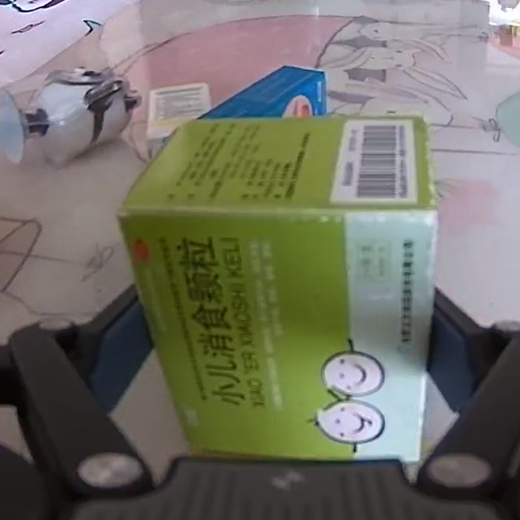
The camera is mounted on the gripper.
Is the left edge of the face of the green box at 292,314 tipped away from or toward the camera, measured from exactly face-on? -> Away from the camera.
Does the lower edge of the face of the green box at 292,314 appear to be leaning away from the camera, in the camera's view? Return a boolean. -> True
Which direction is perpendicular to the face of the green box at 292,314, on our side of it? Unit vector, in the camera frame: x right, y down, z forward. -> [-0.19, 0.50, -0.84]
